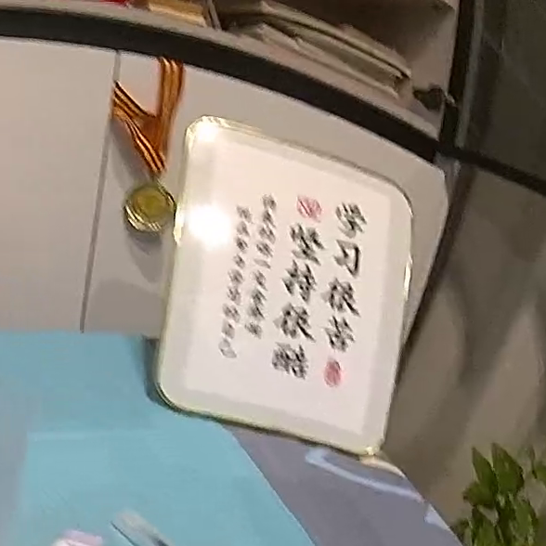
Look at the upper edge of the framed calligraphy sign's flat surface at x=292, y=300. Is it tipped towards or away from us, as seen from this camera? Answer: away
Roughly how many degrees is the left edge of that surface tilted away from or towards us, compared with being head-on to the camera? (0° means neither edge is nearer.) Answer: towards by 21 deg
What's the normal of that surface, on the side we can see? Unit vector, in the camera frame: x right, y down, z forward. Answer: (0.32, -0.20, -0.93)
